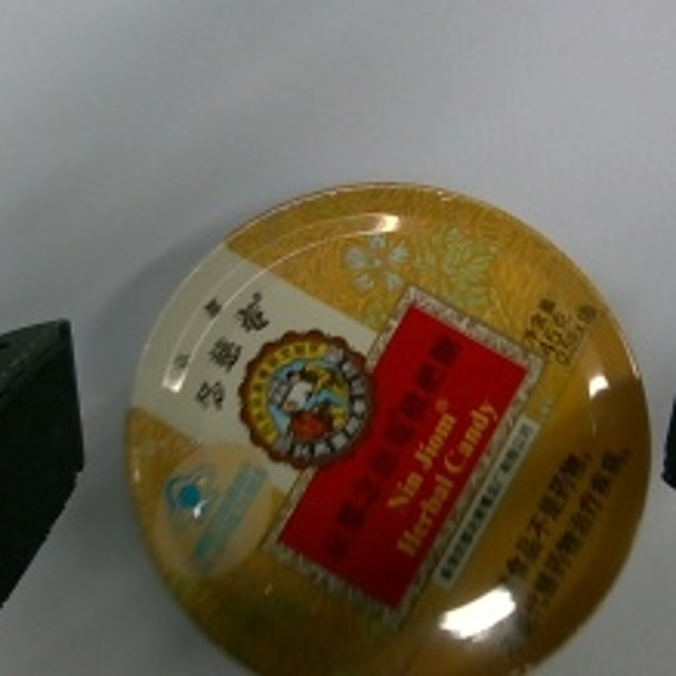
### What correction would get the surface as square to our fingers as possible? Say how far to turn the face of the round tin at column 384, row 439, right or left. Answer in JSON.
{"turn": "right", "degrees": 1}

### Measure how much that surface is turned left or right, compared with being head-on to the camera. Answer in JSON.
{"direction": "right", "degrees": 4}

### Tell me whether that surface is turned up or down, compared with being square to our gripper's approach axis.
up

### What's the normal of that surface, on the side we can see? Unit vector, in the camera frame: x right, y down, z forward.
[0.01, 0.02, -1.00]

